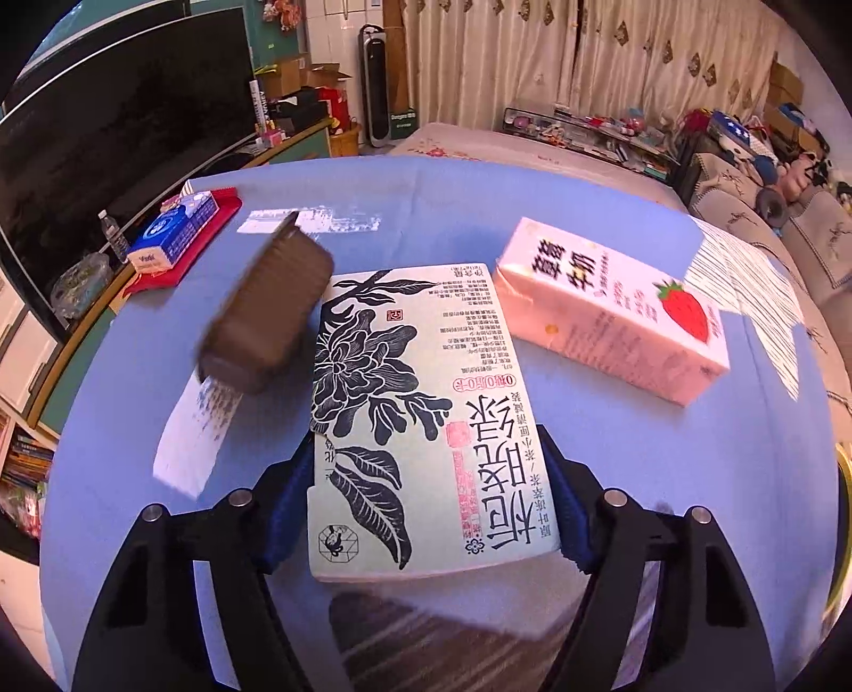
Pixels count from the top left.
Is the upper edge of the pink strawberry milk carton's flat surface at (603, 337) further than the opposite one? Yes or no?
No
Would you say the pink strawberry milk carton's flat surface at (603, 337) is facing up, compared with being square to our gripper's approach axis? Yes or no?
No
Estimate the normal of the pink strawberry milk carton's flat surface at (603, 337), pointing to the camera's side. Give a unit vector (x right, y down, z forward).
x=-0.43, y=0.70, z=-0.57
